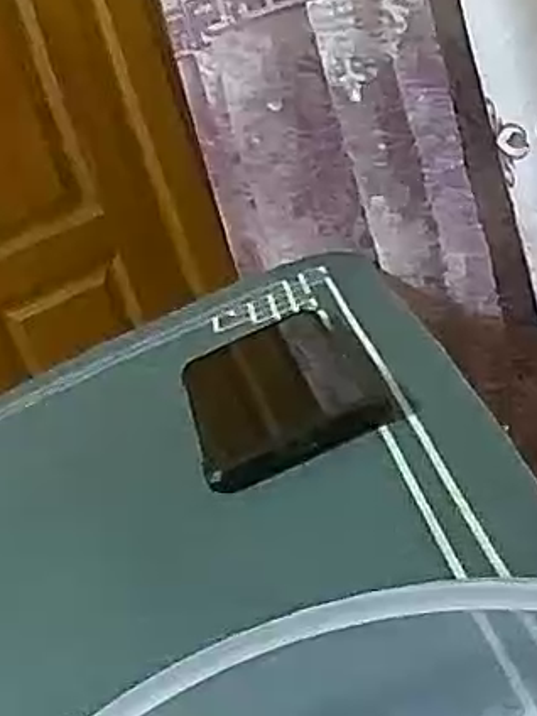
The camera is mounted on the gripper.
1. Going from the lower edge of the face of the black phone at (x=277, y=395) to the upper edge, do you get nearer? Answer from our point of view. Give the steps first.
Normal (right, down, forward): (-0.37, -0.88, -0.31)
Result: no
